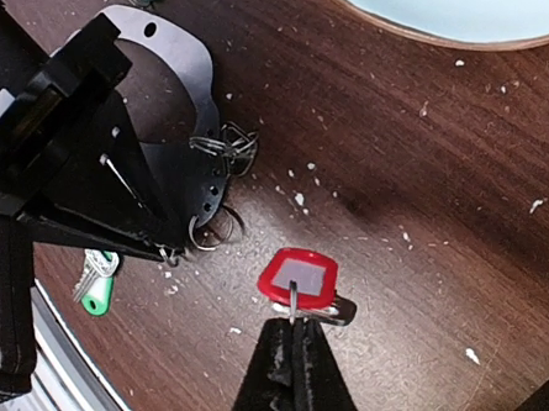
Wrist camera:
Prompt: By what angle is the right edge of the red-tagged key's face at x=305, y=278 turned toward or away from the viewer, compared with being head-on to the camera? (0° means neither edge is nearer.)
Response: away from the viewer by 6°

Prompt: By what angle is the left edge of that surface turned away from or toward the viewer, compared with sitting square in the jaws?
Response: toward the viewer by 4°

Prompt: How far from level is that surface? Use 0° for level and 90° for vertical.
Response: 54°

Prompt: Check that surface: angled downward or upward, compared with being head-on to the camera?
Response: upward

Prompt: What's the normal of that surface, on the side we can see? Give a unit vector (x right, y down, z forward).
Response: [0.04, -0.70, -0.71]

